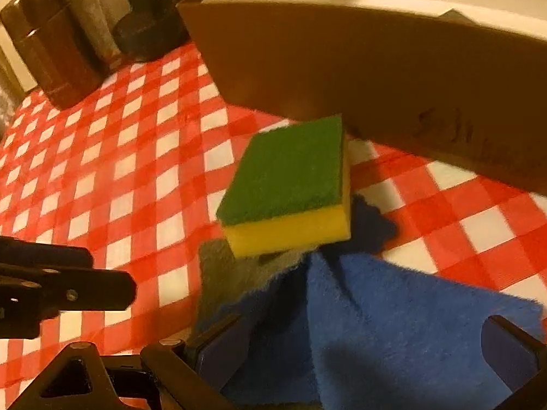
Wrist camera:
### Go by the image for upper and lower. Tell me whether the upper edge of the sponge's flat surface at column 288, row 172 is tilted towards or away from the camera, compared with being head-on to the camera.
away

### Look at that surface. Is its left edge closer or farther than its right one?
farther

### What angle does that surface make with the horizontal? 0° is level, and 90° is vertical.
16°

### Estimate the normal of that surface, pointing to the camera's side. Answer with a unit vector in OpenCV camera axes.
(-0.32, -0.78, -0.54)

